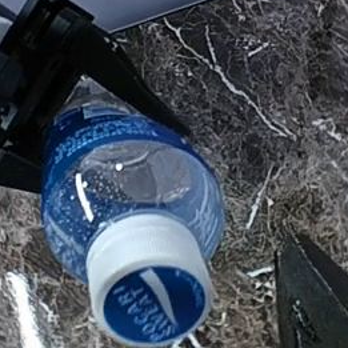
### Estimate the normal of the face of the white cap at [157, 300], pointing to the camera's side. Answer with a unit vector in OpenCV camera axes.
(0.12, 0.31, -0.94)

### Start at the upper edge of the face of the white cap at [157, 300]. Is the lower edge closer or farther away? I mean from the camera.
farther away

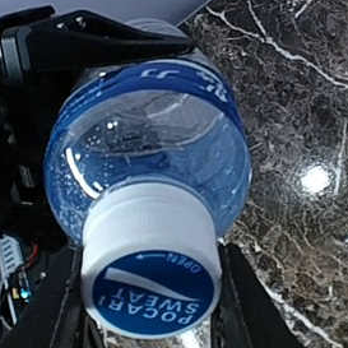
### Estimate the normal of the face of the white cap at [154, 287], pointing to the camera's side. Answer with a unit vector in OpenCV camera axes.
(0.12, 0.43, -0.90)

